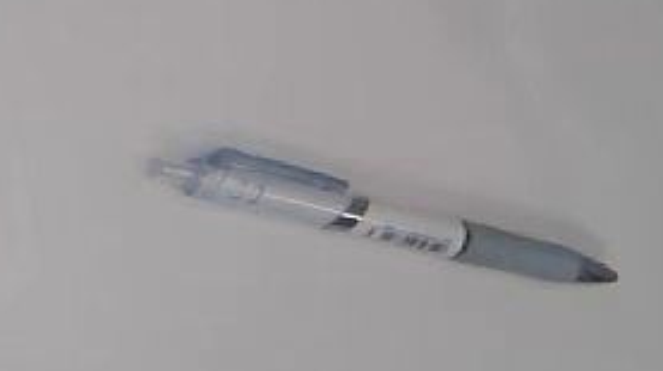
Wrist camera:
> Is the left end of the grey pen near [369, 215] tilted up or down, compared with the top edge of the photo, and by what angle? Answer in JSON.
{"direction": "up", "degrees": 15}
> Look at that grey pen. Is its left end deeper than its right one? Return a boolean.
false
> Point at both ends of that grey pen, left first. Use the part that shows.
[153, 158] and [615, 281]
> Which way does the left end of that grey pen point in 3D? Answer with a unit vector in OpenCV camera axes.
(-0.84, -0.24, -0.49)
